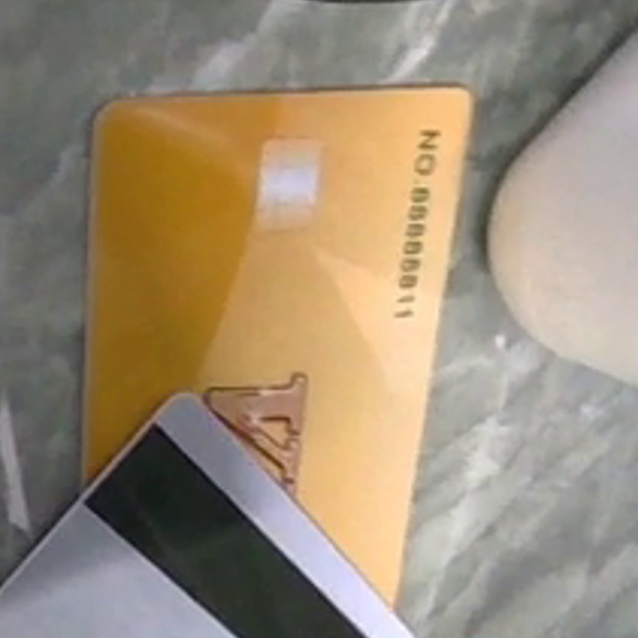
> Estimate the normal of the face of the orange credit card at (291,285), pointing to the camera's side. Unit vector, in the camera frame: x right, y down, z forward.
(0.61, 0.30, -0.74)
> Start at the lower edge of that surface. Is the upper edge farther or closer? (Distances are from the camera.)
Closer.
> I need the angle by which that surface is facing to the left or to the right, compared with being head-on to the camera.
To the right by 38 deg.
